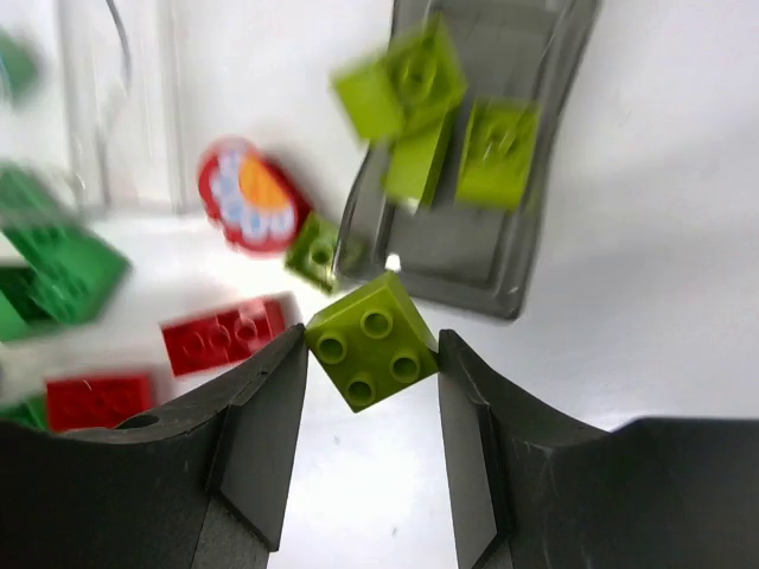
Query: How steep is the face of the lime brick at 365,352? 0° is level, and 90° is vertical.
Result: 10°
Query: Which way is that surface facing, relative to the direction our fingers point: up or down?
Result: up
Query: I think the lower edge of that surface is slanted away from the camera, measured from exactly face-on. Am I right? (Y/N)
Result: Y
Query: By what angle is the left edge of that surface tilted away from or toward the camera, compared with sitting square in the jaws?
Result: away by 5°
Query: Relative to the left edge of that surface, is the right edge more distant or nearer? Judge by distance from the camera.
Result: nearer
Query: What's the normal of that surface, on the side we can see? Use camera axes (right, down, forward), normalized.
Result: [-0.11, 0.23, -0.97]
